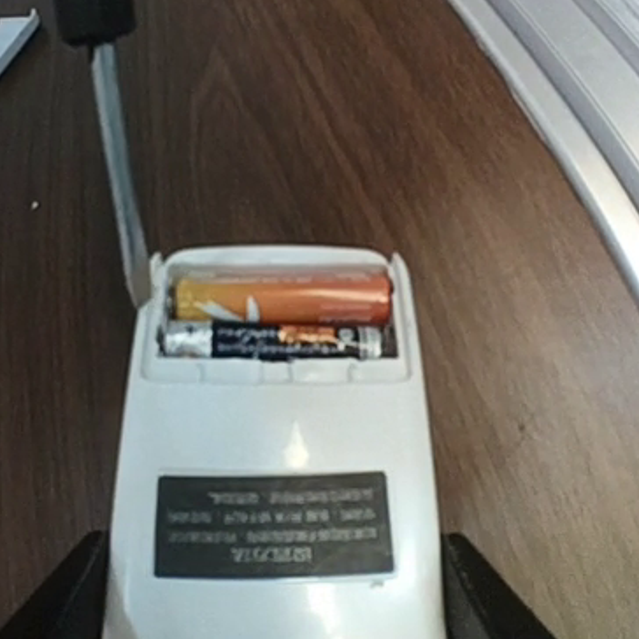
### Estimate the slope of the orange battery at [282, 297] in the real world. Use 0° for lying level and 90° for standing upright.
10 degrees.

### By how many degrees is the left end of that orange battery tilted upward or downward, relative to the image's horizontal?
0 degrees.

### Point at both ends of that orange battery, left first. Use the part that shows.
[174, 297] and [390, 297]

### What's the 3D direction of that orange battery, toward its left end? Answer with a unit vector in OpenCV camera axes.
x=-1.00, y=0.00, z=-0.01

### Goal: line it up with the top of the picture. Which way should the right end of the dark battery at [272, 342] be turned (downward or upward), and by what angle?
Turn it 1 degree up.

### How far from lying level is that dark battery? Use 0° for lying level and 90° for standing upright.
13 degrees.

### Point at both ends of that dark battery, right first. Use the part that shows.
[381, 343] and [162, 340]

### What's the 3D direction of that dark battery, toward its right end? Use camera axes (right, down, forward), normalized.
x=1.00, y=0.01, z=0.06

